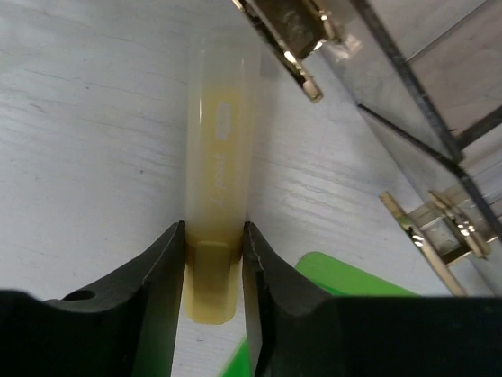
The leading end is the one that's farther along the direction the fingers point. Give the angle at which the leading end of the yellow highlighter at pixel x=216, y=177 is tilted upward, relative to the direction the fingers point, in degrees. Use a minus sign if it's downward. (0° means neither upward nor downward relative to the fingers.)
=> 57
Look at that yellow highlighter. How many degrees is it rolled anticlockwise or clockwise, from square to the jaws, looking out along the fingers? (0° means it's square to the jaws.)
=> Clockwise by 3 deg
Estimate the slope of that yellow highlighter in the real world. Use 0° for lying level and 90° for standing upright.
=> 6 deg
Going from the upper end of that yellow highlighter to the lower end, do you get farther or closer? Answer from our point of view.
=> Farther
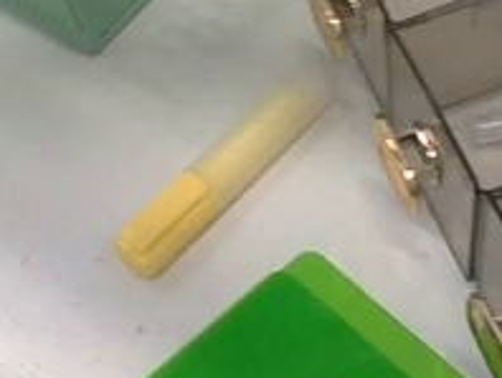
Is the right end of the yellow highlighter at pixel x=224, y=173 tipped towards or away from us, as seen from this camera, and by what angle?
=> Away by 24 deg
